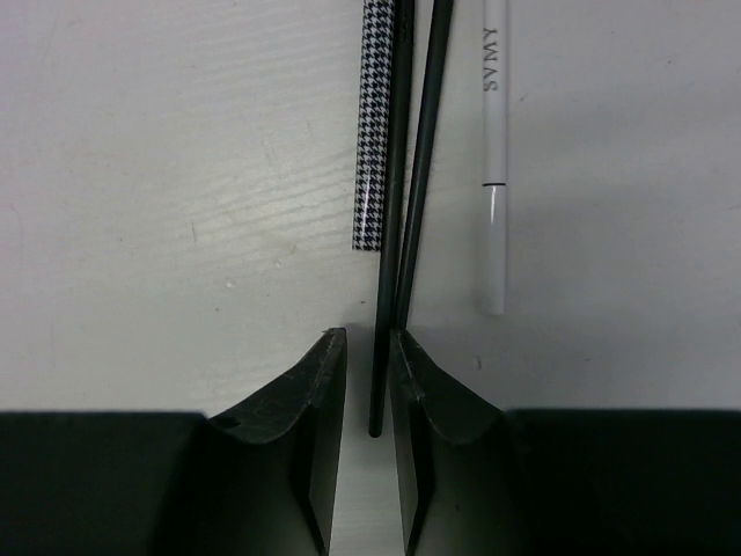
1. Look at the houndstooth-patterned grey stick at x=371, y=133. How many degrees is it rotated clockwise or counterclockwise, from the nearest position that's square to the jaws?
5 deg CW
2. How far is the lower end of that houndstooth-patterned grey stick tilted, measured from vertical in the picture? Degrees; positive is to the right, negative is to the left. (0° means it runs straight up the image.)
-3
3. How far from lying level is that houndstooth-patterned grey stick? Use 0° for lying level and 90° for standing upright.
1 deg
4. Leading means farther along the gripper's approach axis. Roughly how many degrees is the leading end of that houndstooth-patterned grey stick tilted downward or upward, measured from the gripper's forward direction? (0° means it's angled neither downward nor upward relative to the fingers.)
48 deg up
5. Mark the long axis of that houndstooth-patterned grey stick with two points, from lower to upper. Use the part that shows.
x=365, y=250 and x=379, y=0
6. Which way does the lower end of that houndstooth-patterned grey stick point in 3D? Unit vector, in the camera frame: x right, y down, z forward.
x=-0.06, y=0.99, z=0.12
